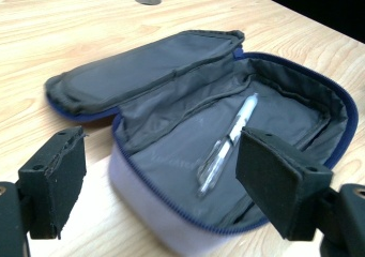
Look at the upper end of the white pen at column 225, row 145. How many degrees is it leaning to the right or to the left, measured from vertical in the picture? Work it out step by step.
Ends: upper column 256, row 93; lower column 196, row 195
Result: 30° right.
